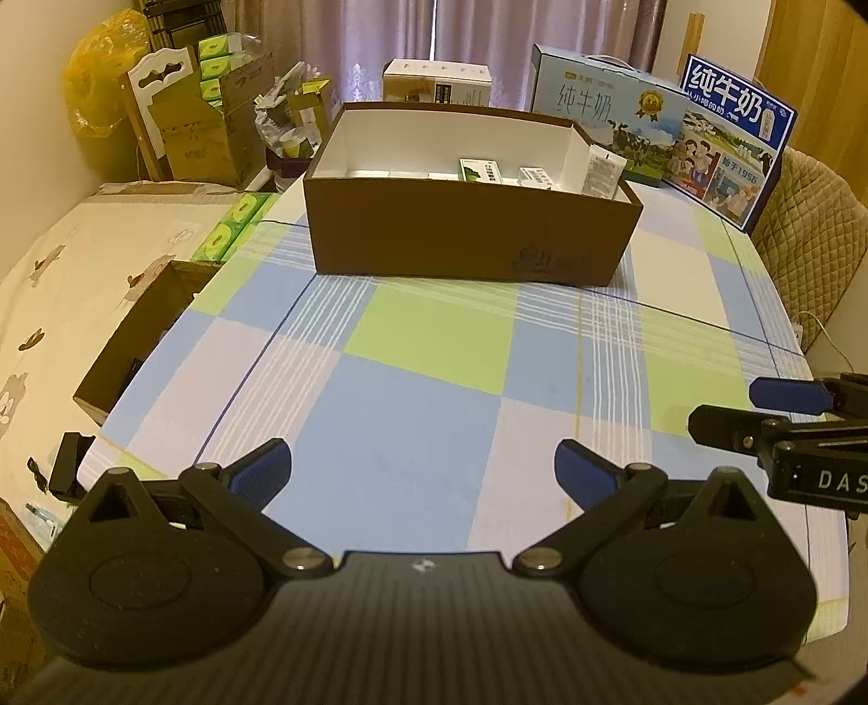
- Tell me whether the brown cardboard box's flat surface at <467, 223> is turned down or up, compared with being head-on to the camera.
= down
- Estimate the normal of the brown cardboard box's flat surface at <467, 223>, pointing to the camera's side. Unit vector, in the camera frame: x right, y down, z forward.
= (0.02, 0.80, -0.61)
